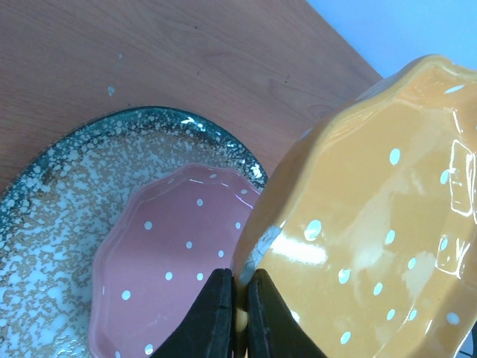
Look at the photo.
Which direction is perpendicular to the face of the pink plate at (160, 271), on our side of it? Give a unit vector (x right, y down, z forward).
[0.68, -0.11, -0.72]

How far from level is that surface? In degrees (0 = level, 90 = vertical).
4°.

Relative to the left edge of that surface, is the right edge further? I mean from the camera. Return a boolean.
True

